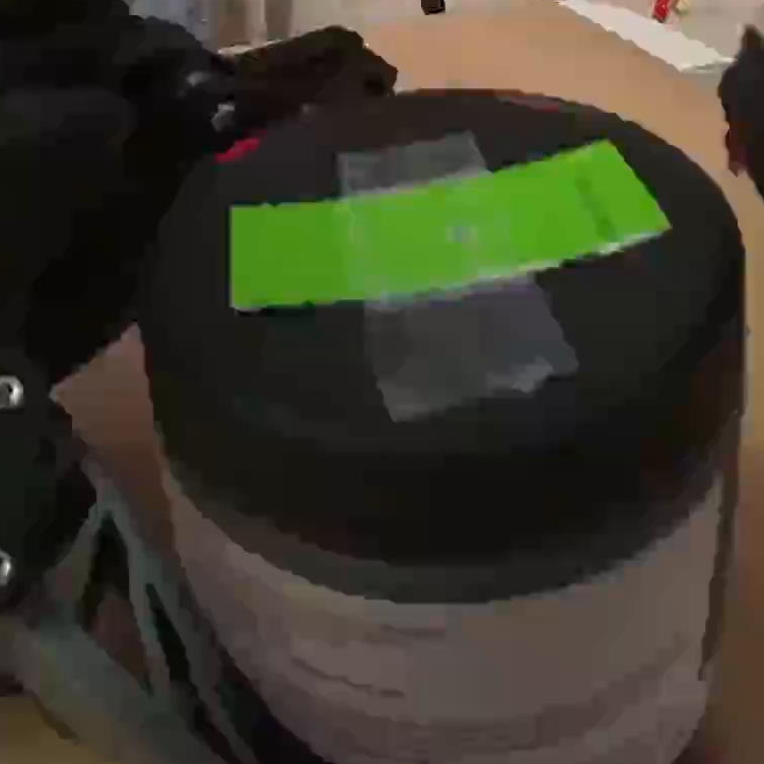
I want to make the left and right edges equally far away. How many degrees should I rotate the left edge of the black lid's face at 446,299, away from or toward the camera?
turn it toward the camera by 5°
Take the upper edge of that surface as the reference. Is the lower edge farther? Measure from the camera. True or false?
false
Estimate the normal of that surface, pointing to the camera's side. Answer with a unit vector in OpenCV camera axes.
(-0.08, -0.72, -0.69)
